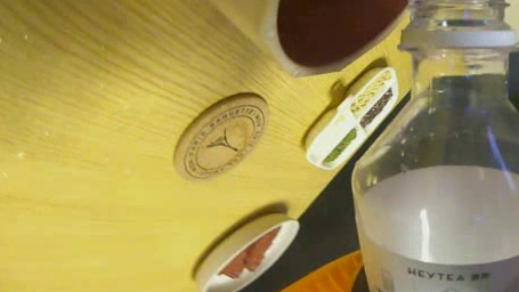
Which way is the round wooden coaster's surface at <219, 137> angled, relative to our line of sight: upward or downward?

down

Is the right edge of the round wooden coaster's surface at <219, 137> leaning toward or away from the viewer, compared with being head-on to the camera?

away

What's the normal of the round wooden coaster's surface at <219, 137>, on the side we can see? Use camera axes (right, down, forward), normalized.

(0.67, 0.58, -0.47)

